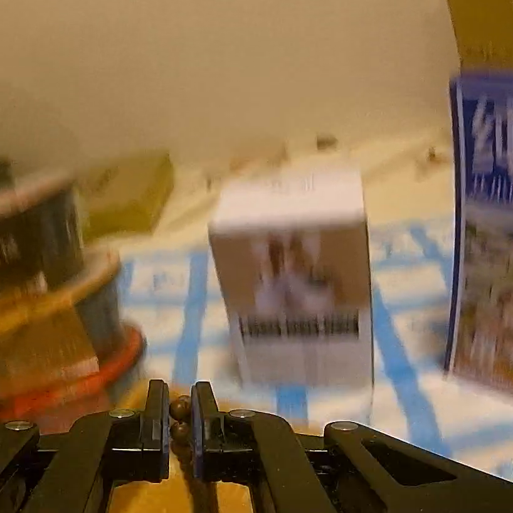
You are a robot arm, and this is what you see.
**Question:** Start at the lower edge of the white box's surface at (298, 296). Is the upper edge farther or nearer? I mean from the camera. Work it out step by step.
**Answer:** Normal (right, down, forward): (-0.19, 0.45, -0.88)
Result: nearer

